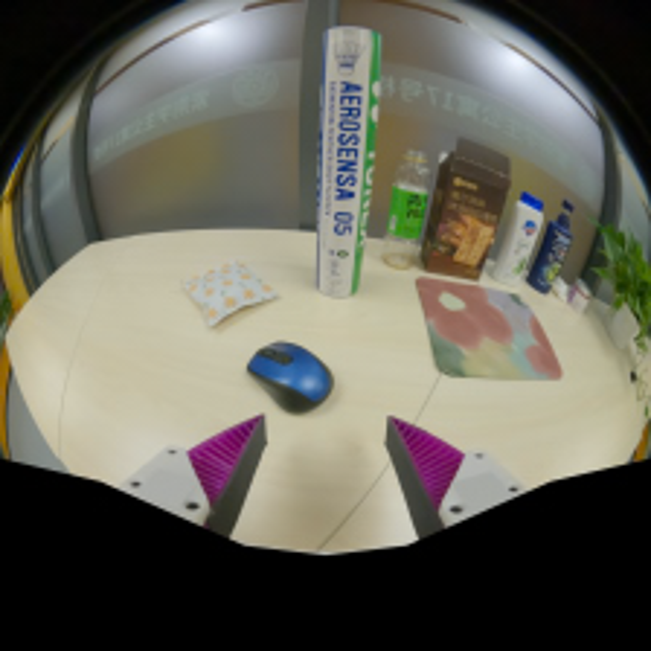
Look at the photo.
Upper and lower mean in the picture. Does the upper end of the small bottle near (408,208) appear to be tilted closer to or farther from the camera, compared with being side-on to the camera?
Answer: Closer to the camera
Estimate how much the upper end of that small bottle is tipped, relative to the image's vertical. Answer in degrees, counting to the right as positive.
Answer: 11
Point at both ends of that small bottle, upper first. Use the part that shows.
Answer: (417,151) and (396,267)
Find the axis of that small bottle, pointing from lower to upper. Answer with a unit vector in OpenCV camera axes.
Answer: x=0.05, y=-0.73, z=-0.68
